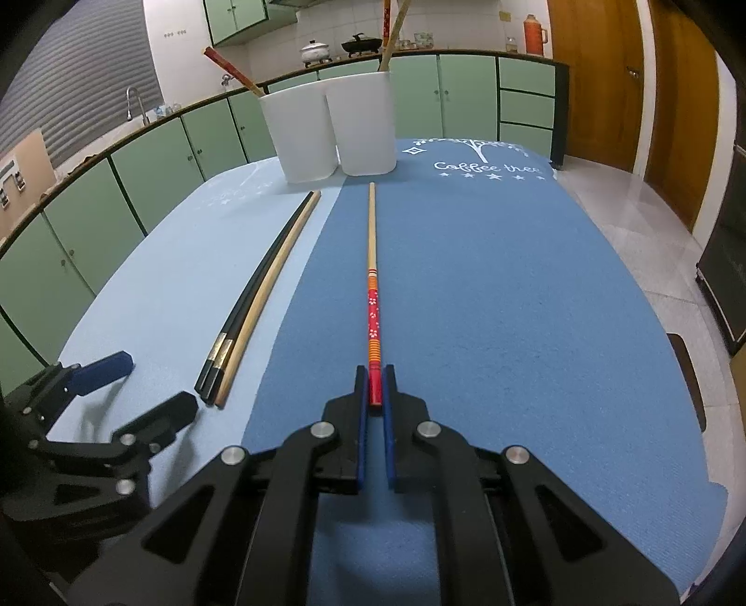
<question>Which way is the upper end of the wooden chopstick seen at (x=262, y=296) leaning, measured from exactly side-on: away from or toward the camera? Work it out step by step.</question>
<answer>Ends: upper (x=318, y=190); lower (x=217, y=406)
Axis, lower to upper (right, down, forward): (0.10, -0.74, 0.67)
Result: Away from the camera.</answer>
